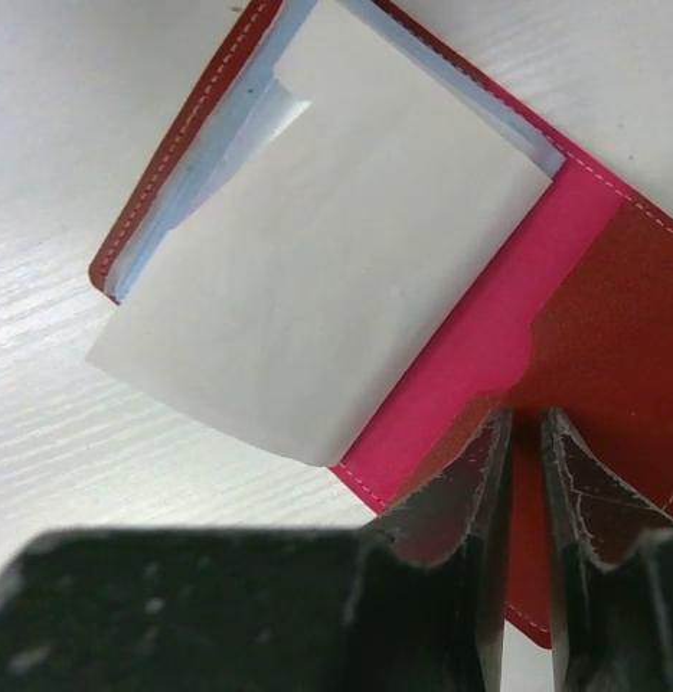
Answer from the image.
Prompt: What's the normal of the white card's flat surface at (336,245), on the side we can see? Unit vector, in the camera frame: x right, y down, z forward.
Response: [-0.05, 0.29, -0.95]

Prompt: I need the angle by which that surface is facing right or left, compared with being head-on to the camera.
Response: 3° left

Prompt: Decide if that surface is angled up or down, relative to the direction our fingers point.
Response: Up

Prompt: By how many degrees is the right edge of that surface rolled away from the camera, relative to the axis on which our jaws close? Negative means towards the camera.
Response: 14

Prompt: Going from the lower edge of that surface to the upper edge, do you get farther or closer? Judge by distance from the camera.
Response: Closer

